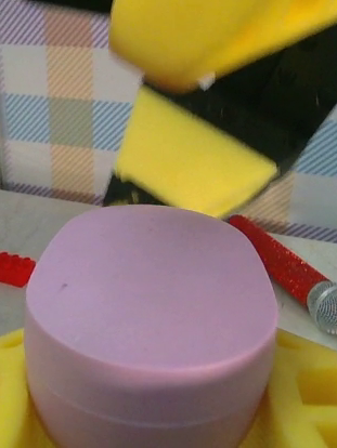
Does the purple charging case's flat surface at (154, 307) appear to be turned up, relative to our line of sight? yes
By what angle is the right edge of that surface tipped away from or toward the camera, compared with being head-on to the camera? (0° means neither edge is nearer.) away from the camera by 6°
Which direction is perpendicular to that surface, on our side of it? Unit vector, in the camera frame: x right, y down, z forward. x=0.08, y=-0.87, z=-0.48
